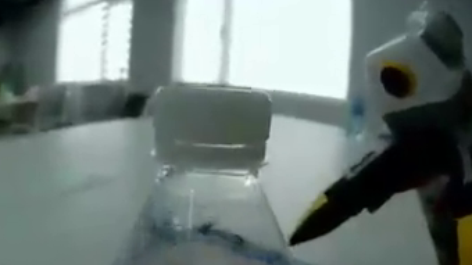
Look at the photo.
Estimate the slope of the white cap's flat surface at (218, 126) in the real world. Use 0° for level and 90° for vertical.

89 deg

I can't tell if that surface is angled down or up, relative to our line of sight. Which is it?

Down

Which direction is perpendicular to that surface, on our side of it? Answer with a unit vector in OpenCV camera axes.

[-0.06, 0.17, -0.98]

